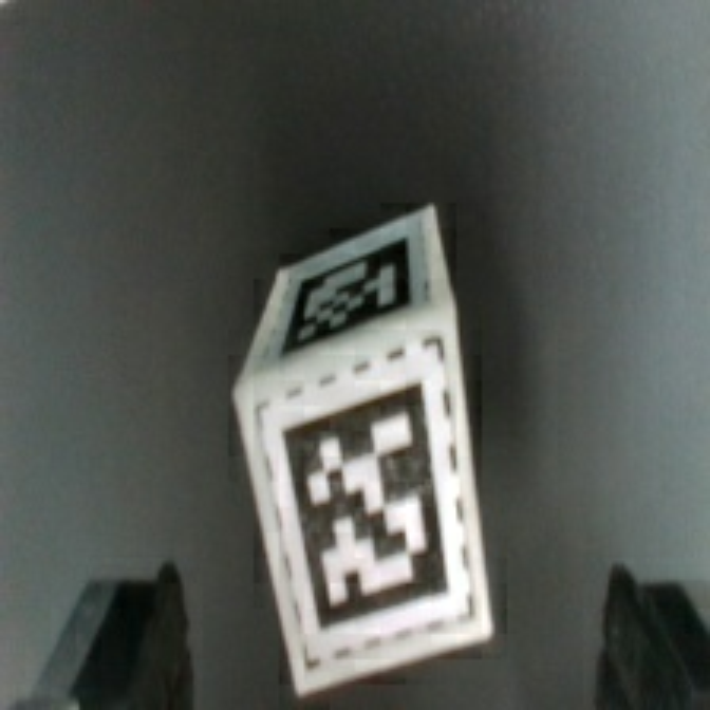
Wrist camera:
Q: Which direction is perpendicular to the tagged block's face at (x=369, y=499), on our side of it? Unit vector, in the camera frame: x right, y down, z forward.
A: (-0.06, 0.37, -0.93)
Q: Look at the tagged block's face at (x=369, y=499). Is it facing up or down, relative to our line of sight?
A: down
